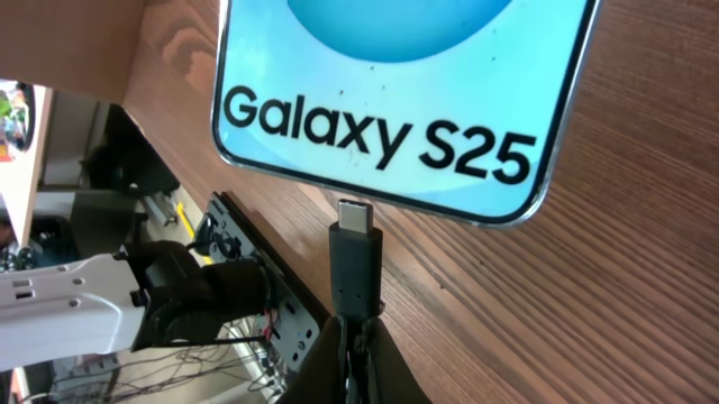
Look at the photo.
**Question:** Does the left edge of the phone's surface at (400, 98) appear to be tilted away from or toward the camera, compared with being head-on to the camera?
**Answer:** away

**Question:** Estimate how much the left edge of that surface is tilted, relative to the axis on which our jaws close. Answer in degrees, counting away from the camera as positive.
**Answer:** 19

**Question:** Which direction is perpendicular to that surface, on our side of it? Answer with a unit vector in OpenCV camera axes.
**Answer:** x=-0.32, y=0.15, z=-0.94

